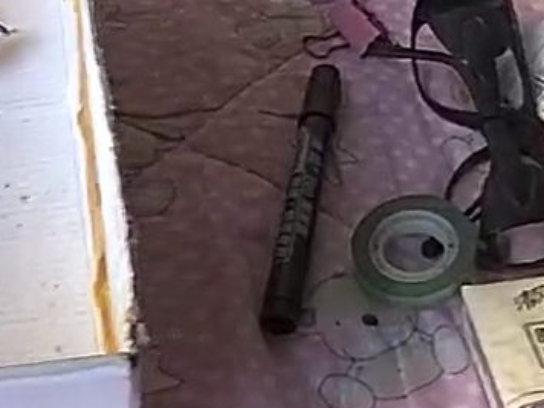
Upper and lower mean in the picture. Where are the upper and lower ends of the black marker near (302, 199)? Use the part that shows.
(328, 64) and (274, 335)

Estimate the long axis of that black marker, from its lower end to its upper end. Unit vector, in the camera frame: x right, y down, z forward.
x=0.17, y=-0.76, z=0.62

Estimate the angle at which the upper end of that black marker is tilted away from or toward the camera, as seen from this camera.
away from the camera by 40 deg

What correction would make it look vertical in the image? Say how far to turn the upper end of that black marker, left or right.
turn it left by 11 deg

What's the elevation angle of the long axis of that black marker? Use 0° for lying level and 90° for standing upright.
1 deg

